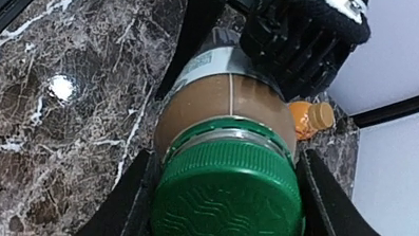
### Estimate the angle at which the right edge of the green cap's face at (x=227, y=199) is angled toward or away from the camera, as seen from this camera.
toward by 3 deg

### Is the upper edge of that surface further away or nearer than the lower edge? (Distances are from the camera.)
nearer

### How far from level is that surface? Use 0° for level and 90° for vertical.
56 deg

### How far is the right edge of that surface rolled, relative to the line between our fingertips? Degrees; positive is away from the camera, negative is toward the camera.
-2

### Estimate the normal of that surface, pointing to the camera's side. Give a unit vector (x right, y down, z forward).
[-0.09, 0.34, -0.94]

